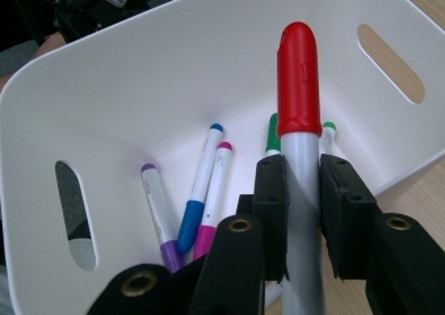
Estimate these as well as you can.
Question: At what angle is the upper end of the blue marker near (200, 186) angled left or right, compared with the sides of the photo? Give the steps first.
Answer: Ends: upper (217, 123); lower (182, 253)
Result: right by 15°

